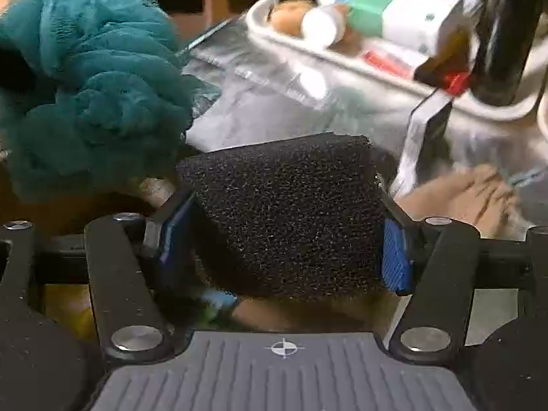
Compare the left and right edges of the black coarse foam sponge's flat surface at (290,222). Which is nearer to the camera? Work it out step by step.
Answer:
Normal (right, down, forward): (-0.18, 0.00, -0.98)
Result: Right
